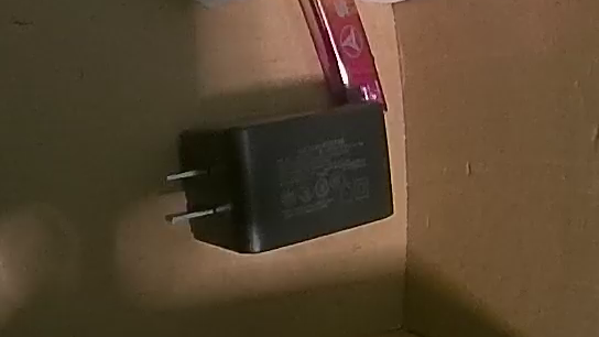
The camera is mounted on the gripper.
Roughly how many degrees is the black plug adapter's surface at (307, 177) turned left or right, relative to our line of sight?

Right by 36°

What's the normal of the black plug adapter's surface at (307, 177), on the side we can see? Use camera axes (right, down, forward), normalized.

x=0.57, y=0.02, z=-0.82

